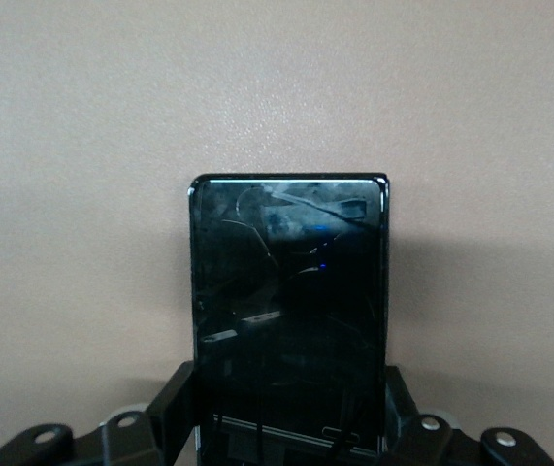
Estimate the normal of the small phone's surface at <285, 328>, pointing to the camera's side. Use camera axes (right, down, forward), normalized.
(-0.20, 0.06, -0.98)

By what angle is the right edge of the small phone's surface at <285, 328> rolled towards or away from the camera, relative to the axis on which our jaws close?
Towards the camera by 6 degrees.

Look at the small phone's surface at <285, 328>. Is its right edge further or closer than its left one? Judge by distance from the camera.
Closer.

